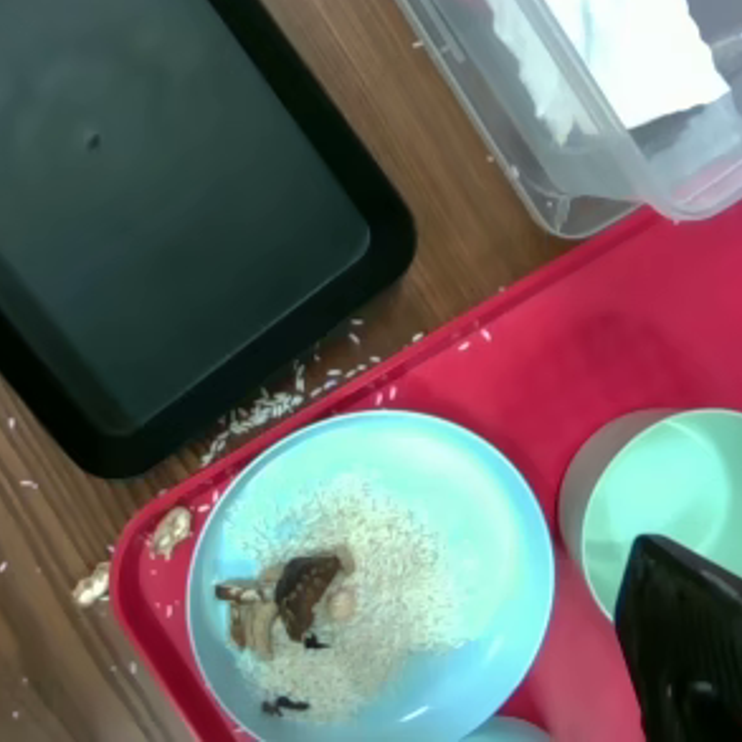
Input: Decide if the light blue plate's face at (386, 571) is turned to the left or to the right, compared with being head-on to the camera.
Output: to the right
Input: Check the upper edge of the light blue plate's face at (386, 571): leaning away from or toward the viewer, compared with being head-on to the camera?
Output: toward the viewer
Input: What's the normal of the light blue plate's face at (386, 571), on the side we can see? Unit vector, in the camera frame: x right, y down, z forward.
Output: [0.27, 0.19, -0.94]
